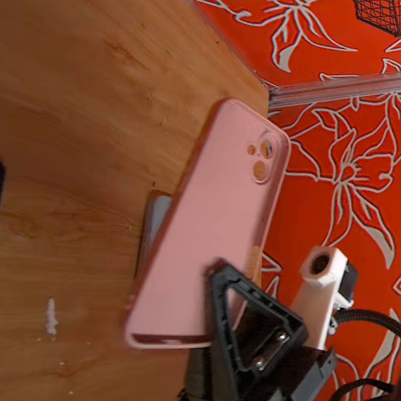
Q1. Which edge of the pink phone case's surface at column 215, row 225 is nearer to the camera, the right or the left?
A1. Left

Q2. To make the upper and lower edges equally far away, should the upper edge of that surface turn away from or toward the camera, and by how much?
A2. Turn it 3° away from the camera

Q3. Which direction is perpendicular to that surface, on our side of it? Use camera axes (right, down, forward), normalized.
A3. [0.58, 0.01, -0.81]

